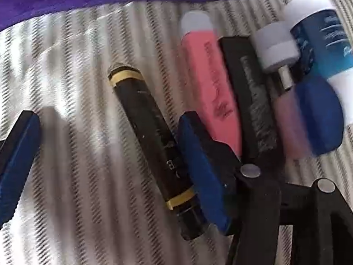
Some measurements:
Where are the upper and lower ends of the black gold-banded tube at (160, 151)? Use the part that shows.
(120, 64) and (199, 236)
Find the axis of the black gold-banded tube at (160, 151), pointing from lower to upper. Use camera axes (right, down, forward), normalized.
(-0.44, -0.89, 0.15)
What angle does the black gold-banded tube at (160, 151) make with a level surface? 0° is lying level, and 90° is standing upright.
5 degrees
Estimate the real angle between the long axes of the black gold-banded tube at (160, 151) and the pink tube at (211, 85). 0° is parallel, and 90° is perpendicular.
14 degrees
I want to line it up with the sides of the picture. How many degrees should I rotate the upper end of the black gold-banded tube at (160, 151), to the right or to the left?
turn it 25 degrees right
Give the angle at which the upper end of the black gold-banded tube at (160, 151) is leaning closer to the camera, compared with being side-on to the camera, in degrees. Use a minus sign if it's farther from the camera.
-8
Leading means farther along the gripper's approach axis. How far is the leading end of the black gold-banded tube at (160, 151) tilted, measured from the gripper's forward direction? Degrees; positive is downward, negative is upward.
-41
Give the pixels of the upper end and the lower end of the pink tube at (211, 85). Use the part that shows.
(188, 11) and (230, 159)
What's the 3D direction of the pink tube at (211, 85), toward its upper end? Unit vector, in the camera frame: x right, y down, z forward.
(-0.21, -0.97, 0.15)
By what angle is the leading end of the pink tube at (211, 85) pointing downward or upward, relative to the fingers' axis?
45 degrees up
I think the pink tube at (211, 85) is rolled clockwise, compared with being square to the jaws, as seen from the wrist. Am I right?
no
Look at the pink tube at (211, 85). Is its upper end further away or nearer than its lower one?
further away
